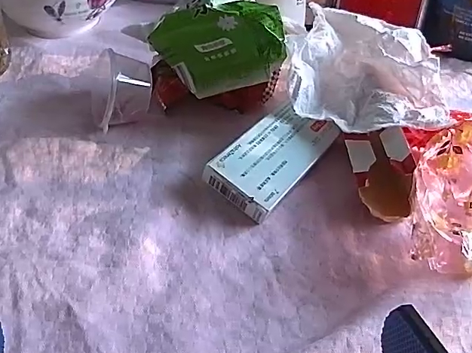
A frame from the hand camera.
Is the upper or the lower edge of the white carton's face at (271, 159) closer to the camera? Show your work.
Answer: Normal (right, down, forward): x=0.25, y=-0.60, z=-0.75
Result: lower
